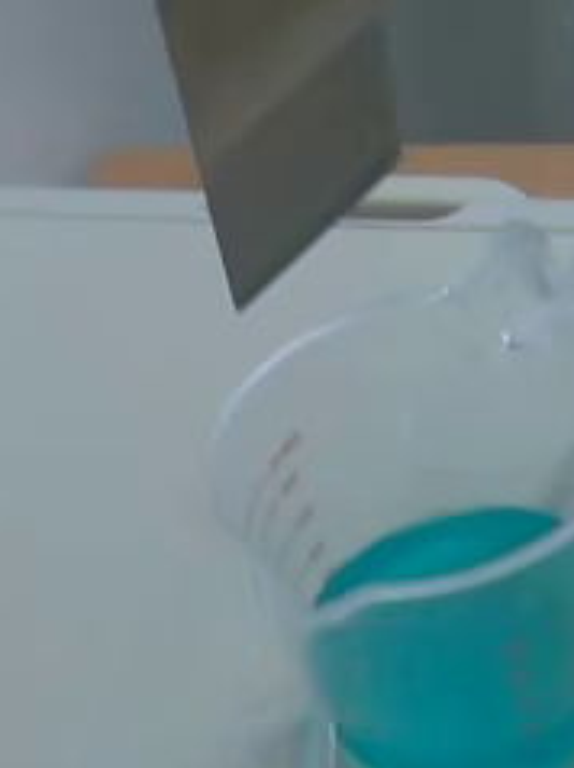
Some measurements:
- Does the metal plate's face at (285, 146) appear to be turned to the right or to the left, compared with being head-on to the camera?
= to the right
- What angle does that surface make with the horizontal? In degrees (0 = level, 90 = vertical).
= 82°
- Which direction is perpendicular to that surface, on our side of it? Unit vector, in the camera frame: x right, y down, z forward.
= x=0.57, y=0.23, z=-0.79
